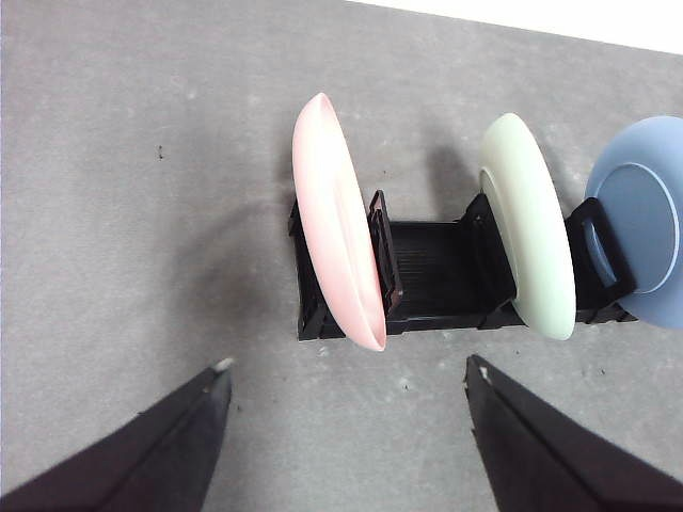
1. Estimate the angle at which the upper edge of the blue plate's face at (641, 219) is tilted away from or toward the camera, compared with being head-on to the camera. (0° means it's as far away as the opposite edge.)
toward by 7 degrees
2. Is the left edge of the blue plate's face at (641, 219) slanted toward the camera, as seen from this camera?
no
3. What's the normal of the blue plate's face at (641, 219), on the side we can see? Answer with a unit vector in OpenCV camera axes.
[-0.99, 0.10, -0.10]
